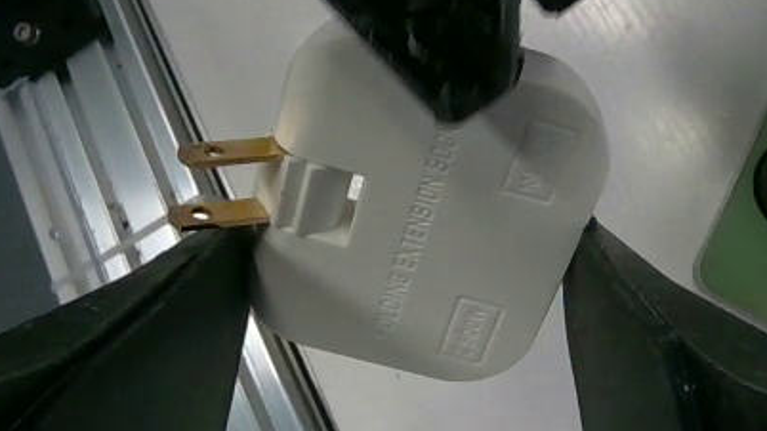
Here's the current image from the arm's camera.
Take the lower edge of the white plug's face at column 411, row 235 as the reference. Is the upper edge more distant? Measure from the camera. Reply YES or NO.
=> NO
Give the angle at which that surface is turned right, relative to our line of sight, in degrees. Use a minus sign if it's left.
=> -2
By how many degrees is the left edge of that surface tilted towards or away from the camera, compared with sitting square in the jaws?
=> 0 degrees
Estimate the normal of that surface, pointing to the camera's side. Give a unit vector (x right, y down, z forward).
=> x=-0.07, y=0.47, z=-0.88
